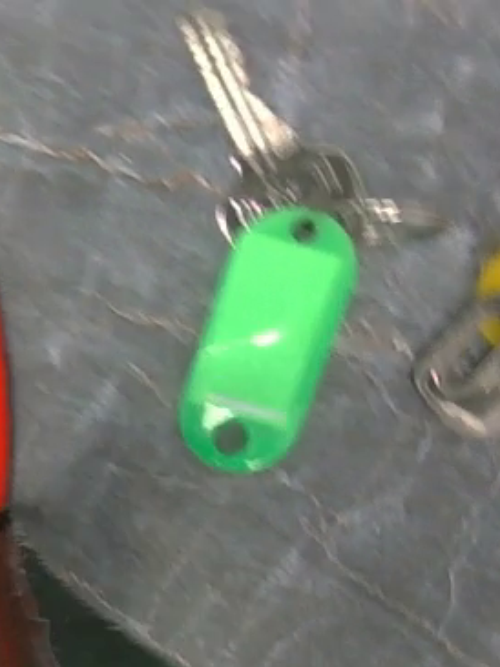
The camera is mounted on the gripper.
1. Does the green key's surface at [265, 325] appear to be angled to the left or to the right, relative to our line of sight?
Right
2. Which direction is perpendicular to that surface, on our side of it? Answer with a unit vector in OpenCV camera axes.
x=0.19, y=0.01, z=-0.98
